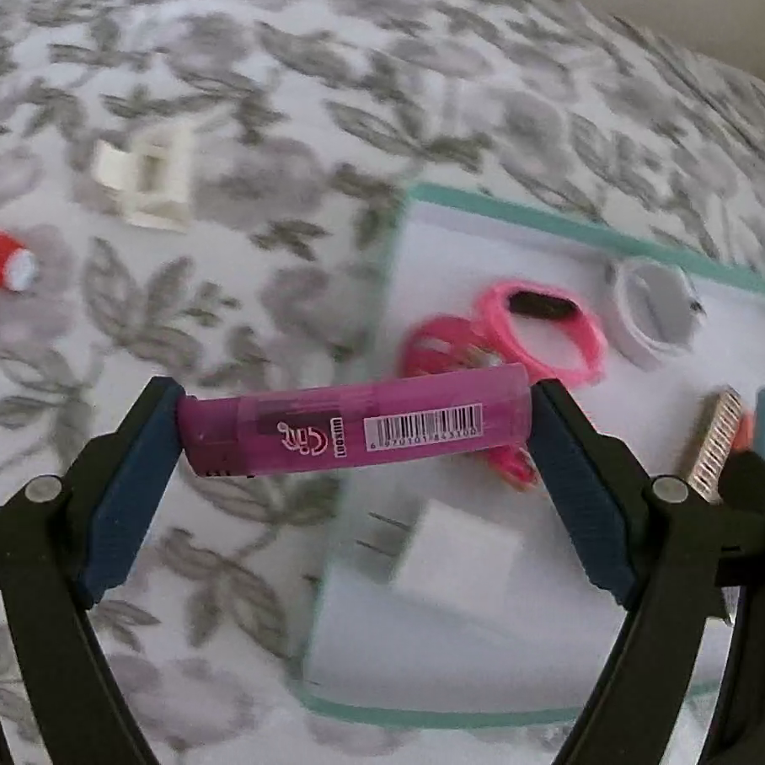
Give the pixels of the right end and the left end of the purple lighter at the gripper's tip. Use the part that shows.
(x=530, y=396) and (x=179, y=445)

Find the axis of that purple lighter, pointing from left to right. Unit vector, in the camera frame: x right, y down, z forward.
x=0.99, y=-0.15, z=0.06

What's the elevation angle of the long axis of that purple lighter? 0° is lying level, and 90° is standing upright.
8°

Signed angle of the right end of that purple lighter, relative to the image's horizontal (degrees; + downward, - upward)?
-8

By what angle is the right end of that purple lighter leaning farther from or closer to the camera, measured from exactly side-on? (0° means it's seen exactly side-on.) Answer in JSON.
{"direction": "none", "degrees": 0}

